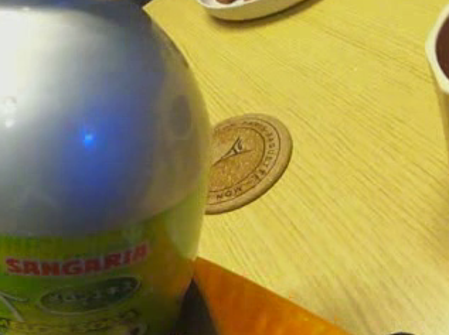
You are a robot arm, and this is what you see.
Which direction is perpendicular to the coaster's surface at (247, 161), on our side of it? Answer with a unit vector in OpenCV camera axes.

[-0.42, -0.59, -0.69]

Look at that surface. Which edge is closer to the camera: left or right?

the right edge

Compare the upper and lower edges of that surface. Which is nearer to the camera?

the lower edge

